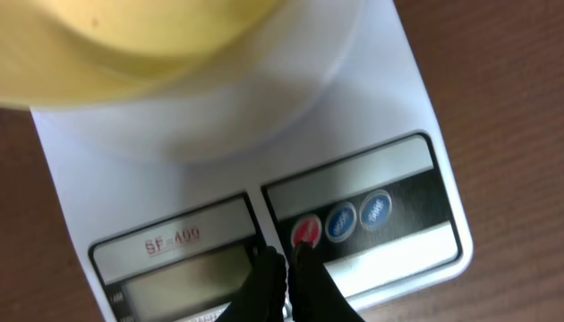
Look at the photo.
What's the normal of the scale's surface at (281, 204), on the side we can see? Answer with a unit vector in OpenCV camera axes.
x=-0.02, y=0.06, z=-1.00
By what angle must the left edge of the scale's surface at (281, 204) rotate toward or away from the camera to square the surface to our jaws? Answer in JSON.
{"turn": "none", "degrees": 0}
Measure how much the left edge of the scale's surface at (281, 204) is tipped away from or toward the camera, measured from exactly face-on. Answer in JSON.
{"direction": "away", "degrees": 1}
